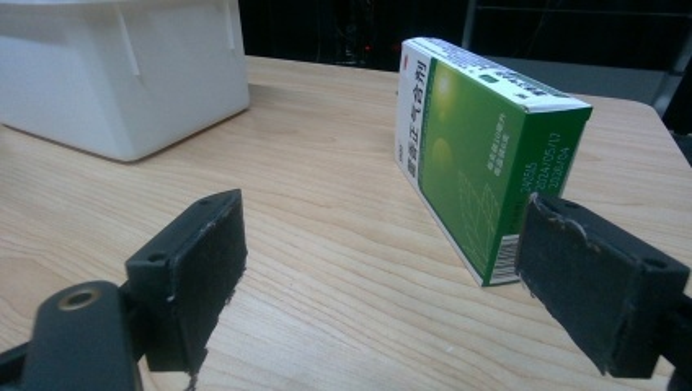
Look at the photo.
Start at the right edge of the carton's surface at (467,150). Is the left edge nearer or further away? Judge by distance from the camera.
Further away.
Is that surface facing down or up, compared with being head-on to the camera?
Down.
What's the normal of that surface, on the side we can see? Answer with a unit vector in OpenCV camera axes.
[-0.98, 0.13, -0.17]
